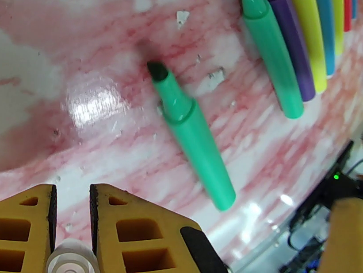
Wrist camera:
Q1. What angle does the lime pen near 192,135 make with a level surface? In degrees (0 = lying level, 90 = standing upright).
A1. 4°

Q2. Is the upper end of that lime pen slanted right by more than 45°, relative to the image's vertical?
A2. No

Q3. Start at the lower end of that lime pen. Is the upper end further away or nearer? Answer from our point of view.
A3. Nearer

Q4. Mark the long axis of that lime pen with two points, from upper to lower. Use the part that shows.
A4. 150,60 and 229,208

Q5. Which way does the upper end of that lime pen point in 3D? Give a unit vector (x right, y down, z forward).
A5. x=-0.37, y=-0.60, z=-0.71

